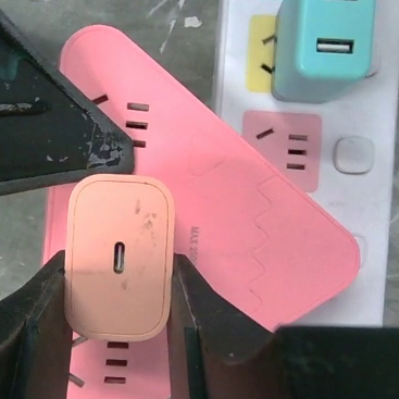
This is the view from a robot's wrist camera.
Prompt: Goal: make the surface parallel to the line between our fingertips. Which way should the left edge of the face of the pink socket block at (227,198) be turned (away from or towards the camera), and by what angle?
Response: turn it 4° away from the camera

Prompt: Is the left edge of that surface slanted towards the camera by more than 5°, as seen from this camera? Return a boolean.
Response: true

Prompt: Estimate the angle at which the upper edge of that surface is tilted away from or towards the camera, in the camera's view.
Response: 4° towards the camera

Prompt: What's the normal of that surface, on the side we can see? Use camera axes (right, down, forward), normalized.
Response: x=0.18, y=0.06, z=-0.98

